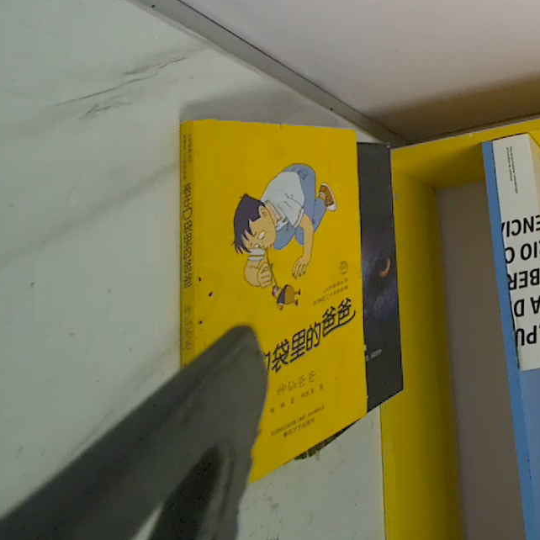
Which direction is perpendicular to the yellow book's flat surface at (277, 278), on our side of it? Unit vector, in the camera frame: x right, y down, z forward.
x=0.65, y=-0.06, z=-0.75

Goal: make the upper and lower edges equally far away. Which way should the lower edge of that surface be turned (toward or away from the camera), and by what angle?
turn it away from the camera by 4 deg

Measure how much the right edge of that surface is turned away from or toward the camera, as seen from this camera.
away from the camera by 42 deg

